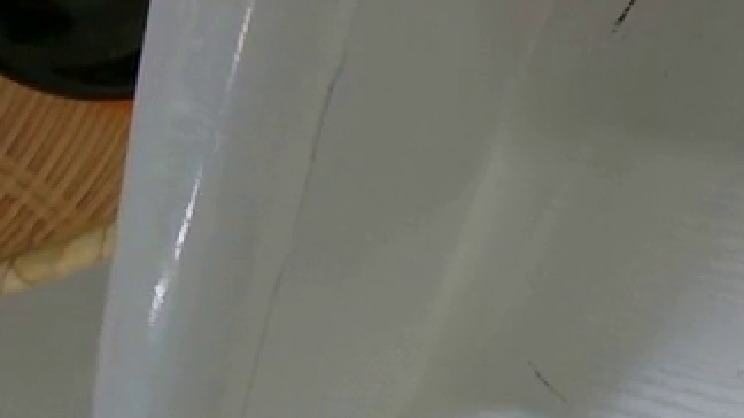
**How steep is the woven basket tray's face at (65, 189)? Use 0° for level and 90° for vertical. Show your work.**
Normal (right, down, forward): (-0.20, -0.22, -0.96)
Up: (-0.61, 0.19, -0.77)
Result: 35°

